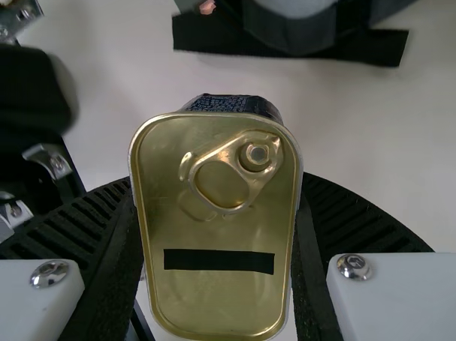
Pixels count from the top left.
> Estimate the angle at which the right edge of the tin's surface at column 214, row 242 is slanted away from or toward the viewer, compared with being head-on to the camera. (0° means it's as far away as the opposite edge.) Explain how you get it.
Normal (right, down, forward): [-0.10, 0.29, -0.95]
Result: Toward the viewer by 9°
